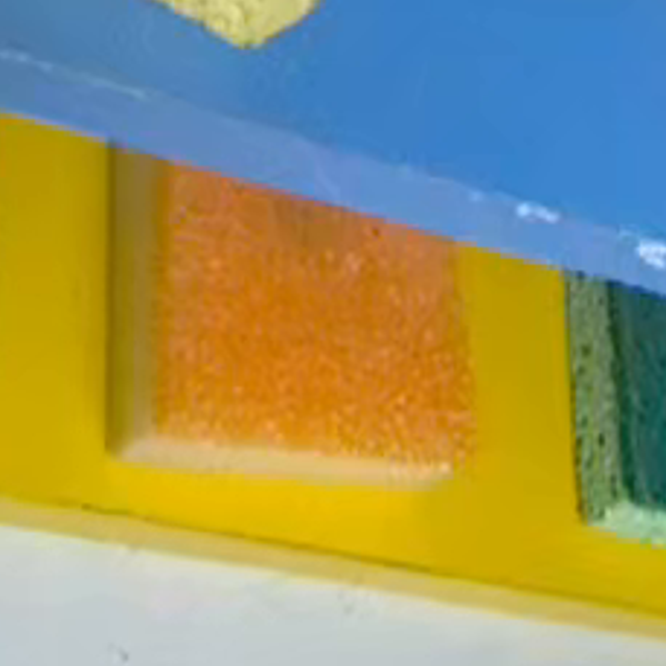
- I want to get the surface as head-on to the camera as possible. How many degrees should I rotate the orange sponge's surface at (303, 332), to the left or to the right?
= Turn it left by 33 degrees
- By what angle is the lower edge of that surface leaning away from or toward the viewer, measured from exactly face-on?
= Toward by 16 degrees
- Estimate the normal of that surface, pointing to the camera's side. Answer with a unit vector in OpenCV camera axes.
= x=0.55, y=-0.24, z=-0.80
